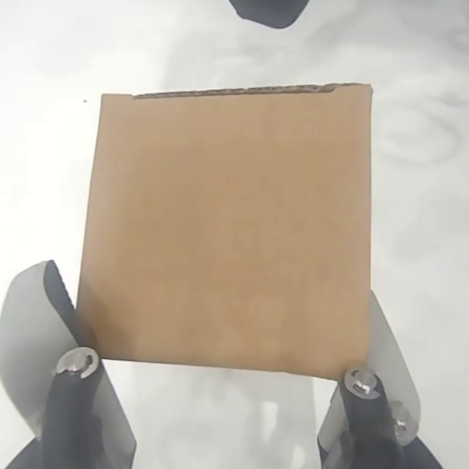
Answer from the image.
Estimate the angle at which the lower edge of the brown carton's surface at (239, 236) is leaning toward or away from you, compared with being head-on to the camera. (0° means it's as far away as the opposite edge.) Toward me by 14 deg.
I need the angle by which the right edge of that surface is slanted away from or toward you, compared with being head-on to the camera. Toward me by 5 deg.
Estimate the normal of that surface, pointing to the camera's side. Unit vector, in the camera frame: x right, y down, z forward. (-0.09, -0.25, -0.96)
